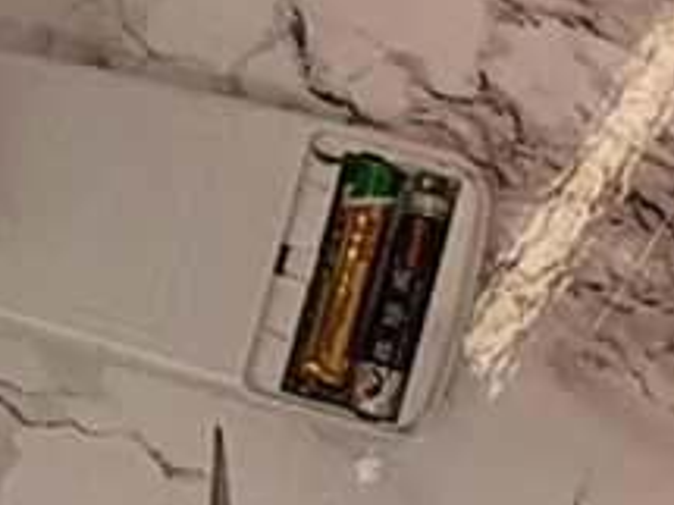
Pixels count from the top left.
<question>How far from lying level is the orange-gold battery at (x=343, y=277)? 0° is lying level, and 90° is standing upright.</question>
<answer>1°</answer>
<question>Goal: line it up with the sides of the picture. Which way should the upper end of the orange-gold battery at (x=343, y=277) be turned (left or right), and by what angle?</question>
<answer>Turn it left by 14°</answer>
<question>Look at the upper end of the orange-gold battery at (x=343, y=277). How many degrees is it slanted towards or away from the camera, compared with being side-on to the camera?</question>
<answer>Away from the camera by 6°</answer>
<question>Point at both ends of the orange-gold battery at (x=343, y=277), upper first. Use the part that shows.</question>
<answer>(x=374, y=156) and (x=312, y=397)</answer>
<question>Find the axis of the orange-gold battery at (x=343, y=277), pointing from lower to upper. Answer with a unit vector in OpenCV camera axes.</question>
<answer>[0.25, -0.96, 0.12]</answer>
